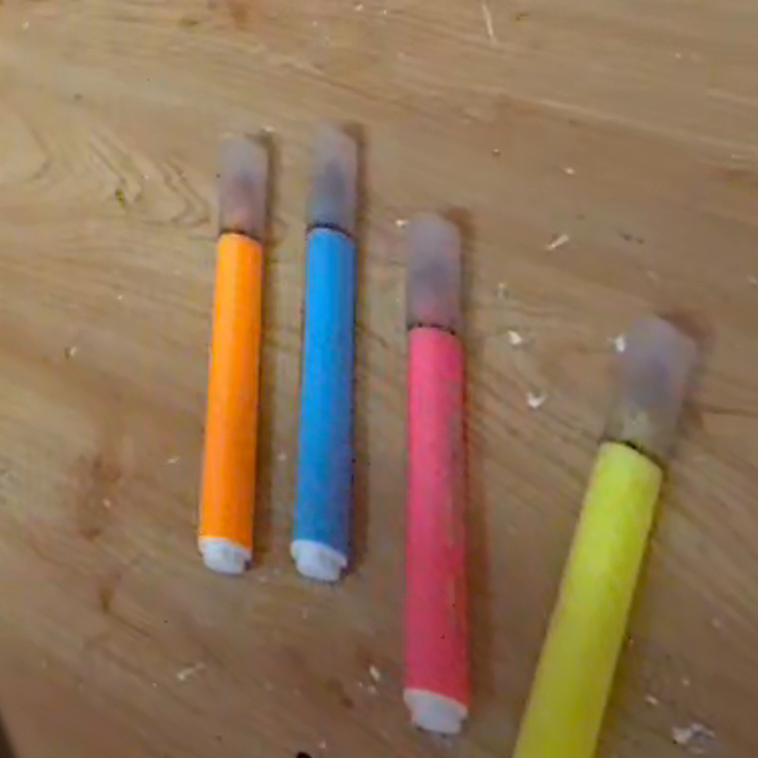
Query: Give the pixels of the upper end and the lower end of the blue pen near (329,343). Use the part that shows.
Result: (337,125) and (320,580)
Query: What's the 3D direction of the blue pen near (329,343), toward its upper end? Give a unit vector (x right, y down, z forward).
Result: x=0.08, y=-0.91, z=0.41
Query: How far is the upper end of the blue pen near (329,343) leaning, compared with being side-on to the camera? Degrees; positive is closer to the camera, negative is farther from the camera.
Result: -25
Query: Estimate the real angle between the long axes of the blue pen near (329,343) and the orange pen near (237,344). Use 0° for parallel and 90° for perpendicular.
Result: 2 deg.
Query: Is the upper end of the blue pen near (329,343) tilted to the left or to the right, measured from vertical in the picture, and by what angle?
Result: 2 deg right.
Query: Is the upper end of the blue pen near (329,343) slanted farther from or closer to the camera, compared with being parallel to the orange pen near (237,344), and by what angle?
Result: 1 deg closer.
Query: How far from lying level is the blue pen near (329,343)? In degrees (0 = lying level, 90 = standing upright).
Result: 1 deg.
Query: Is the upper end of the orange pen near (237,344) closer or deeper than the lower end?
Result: Deeper.
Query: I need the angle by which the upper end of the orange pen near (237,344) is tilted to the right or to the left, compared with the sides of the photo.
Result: 3 deg right.
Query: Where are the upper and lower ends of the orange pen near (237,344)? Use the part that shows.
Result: (247,133) and (225,572)
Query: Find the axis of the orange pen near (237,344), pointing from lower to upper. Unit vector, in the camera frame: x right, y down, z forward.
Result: x=0.05, y=-0.90, z=0.43
